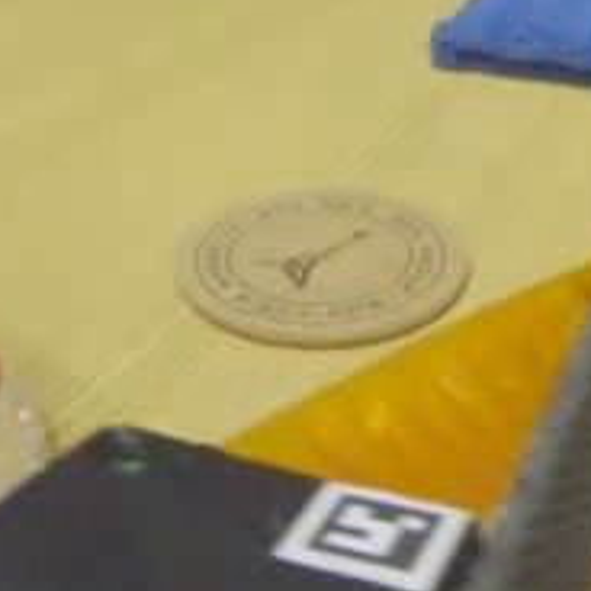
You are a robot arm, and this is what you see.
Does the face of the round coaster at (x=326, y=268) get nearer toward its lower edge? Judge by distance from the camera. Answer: yes
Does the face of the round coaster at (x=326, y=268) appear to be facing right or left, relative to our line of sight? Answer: left
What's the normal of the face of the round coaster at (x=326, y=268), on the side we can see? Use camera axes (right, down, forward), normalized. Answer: [-0.15, -0.81, -0.57]
